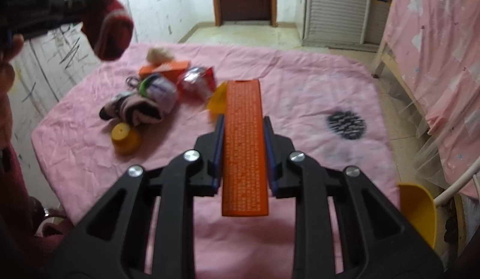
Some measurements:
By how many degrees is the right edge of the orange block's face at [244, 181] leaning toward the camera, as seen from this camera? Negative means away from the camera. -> 0
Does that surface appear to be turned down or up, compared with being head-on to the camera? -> up
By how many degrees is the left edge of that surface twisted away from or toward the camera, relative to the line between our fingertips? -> away by 1 degree
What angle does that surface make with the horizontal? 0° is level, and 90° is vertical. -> 7 degrees
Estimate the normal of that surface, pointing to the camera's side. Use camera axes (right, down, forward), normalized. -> (-0.03, -0.47, -0.88)
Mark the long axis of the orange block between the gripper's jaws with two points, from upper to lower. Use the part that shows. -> [244, 79] and [245, 217]
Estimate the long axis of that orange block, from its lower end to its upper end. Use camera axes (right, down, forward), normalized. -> (0.01, -0.91, 0.42)
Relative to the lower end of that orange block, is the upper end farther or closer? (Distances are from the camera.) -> farther
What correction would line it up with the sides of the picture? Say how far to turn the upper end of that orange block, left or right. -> 0 degrees
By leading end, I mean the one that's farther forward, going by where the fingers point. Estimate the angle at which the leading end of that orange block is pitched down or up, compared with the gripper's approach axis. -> up by 32 degrees
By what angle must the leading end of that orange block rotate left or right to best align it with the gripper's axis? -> 0 degrees
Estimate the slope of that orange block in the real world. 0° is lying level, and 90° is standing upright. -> 11 degrees
